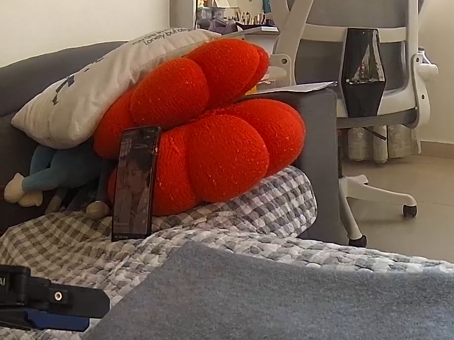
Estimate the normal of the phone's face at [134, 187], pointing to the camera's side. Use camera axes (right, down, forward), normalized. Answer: x=-0.42, y=-0.16, z=-0.89
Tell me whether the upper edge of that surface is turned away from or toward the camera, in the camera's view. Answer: Away from the camera.
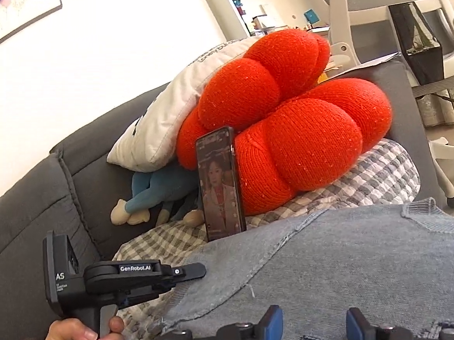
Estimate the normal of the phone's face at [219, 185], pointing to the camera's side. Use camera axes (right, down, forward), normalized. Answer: x=-0.72, y=0.00, z=-0.70
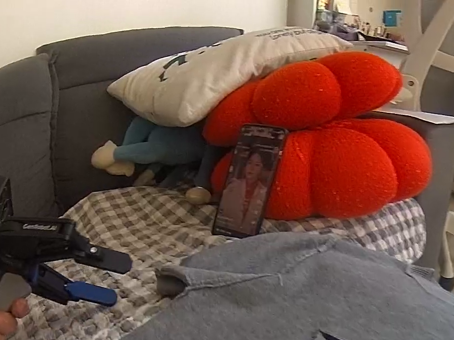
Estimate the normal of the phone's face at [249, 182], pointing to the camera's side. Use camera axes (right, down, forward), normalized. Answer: x=-0.59, y=-0.21, z=-0.78
